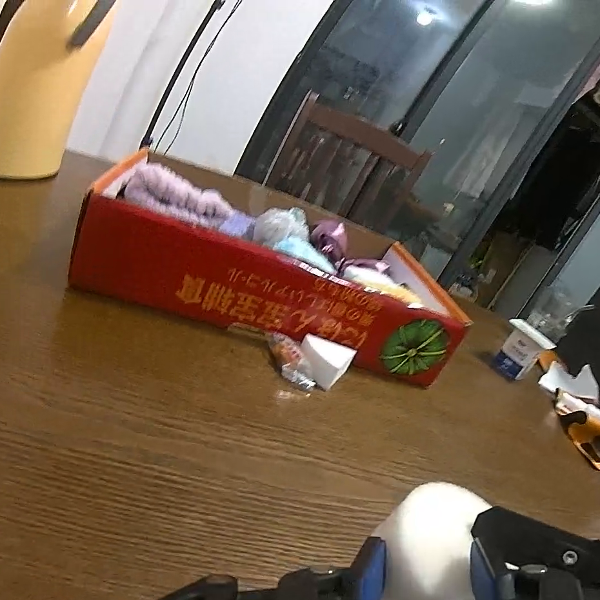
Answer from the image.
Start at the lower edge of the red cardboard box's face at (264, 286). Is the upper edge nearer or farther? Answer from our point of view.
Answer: Nearer.
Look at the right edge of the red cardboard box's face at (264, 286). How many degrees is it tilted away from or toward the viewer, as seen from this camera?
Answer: 3 degrees away.
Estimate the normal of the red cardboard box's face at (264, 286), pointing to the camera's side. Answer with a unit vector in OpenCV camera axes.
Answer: [0.12, 0.47, -0.88]
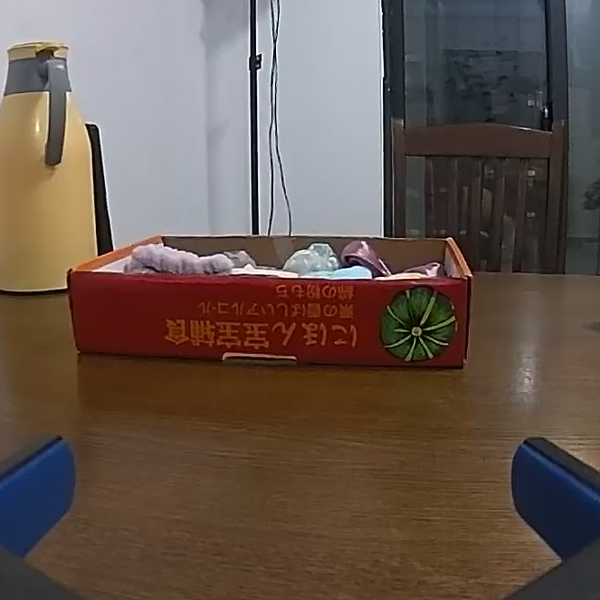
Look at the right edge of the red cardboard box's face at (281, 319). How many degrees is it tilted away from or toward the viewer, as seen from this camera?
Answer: 11 degrees toward.
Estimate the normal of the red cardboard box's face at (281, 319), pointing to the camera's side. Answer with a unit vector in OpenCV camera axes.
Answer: [-0.15, 0.26, -0.95]
